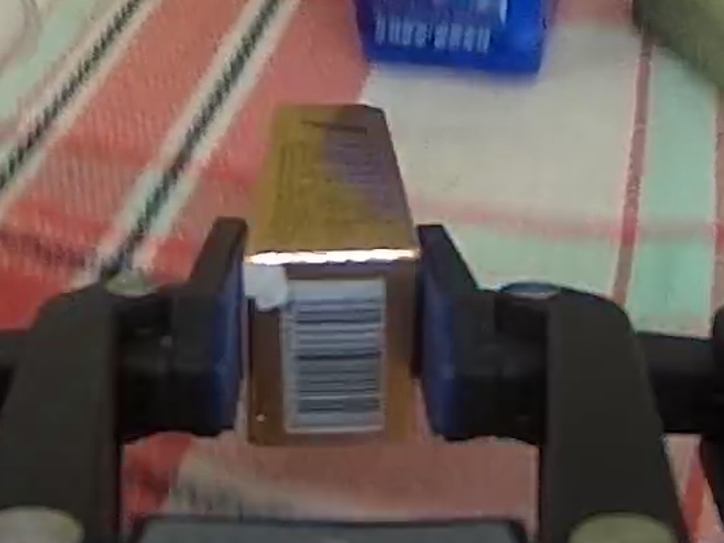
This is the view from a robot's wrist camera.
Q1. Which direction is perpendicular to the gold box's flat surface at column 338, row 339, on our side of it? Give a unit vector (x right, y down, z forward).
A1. [0.02, 0.38, -0.92]

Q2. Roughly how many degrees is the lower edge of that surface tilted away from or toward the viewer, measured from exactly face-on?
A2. 26 degrees away from the viewer.

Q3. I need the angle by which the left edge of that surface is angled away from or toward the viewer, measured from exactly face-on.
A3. 0 degrees.

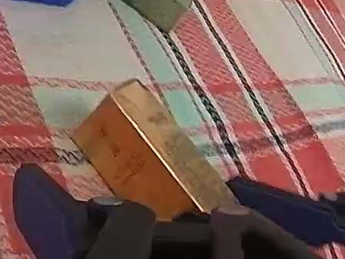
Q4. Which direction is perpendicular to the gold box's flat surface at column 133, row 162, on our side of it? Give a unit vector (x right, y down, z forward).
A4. [-0.49, 0.23, -0.84]

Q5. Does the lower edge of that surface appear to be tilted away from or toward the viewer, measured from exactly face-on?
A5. Away from the viewer.

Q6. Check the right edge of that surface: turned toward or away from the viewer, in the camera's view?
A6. Toward the viewer.

